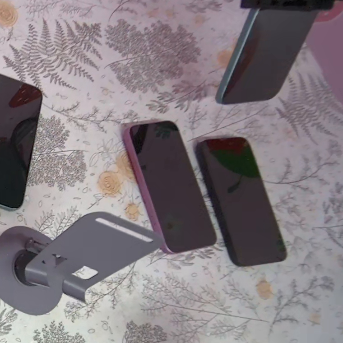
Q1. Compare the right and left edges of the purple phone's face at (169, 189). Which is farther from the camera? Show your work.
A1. Normal (right, down, forward): x=0.73, y=-0.31, z=-0.61
Result: The right edge.

